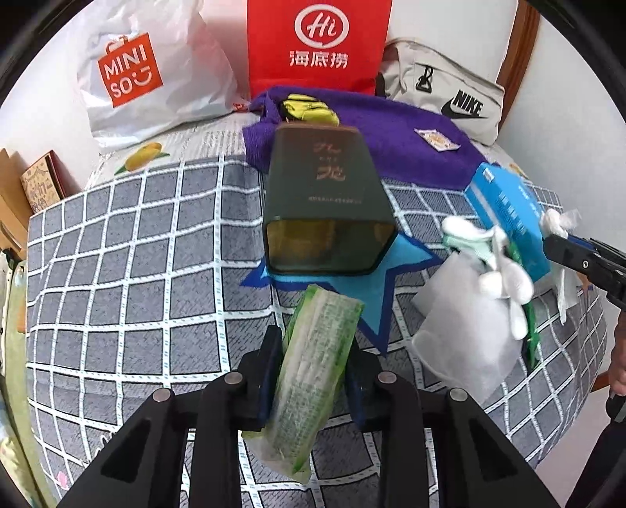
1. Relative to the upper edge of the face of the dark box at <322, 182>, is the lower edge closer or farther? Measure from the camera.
closer
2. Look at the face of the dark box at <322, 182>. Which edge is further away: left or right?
right
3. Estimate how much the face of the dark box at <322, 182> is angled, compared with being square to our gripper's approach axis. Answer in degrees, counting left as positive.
-5
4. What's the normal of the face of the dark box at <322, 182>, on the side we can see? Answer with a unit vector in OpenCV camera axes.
x=0.09, y=-0.54, z=-0.84
